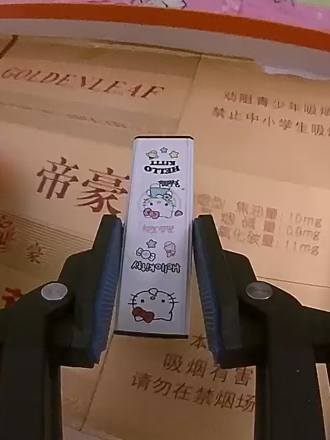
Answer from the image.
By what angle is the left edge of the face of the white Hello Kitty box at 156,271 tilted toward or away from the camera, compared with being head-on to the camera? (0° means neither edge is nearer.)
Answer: Away from the camera by 4°
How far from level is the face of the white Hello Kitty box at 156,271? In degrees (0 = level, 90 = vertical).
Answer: 4°
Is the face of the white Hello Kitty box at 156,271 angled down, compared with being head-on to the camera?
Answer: No
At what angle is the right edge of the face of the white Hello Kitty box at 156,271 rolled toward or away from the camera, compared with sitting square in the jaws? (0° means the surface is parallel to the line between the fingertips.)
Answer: Toward the camera by 3°
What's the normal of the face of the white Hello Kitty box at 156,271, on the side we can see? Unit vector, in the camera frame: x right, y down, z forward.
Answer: [-0.04, -0.32, -0.95]
